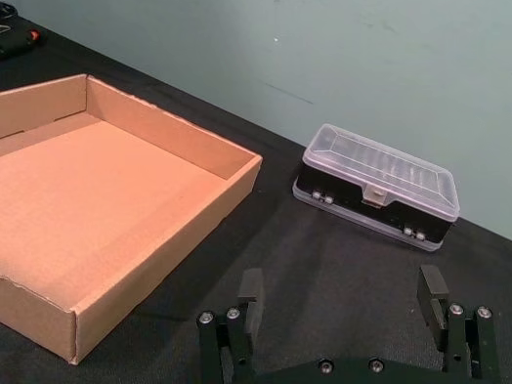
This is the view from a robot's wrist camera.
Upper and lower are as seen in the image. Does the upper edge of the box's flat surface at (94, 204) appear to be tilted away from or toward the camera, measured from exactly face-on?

Away from the camera

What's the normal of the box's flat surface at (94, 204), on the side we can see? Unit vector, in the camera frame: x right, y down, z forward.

[0.24, -0.78, -0.58]

